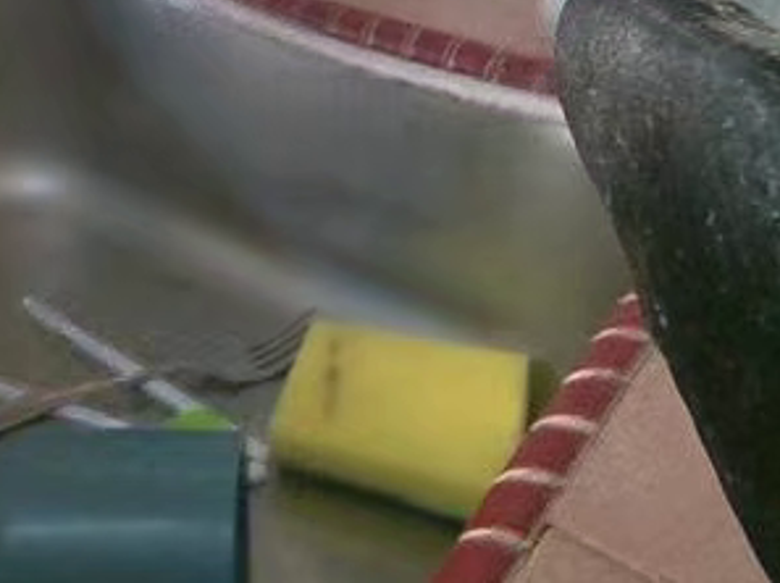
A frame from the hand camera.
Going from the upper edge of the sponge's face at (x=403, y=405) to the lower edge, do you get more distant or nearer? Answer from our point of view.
nearer
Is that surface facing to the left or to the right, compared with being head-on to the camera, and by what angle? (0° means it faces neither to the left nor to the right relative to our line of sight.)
2 degrees left
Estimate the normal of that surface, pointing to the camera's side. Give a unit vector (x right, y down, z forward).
(-0.04, -0.75, -0.65)
